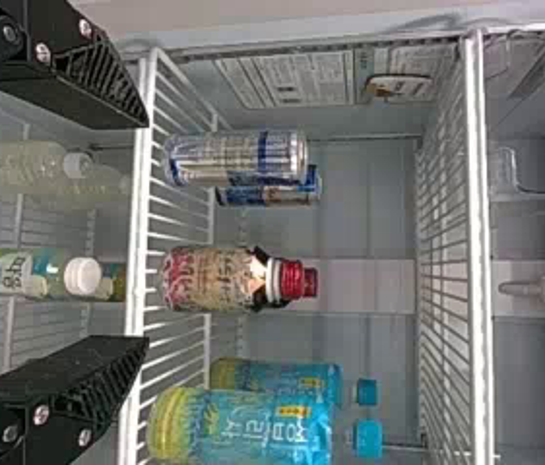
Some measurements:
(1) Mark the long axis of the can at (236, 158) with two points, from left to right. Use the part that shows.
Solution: (164, 165) and (306, 150)
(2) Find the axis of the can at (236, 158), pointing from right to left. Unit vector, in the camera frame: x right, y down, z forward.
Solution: (-0.98, 0.07, 0.20)
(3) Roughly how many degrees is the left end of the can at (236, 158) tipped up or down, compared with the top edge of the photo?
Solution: down by 6°
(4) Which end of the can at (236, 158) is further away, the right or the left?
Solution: the left end
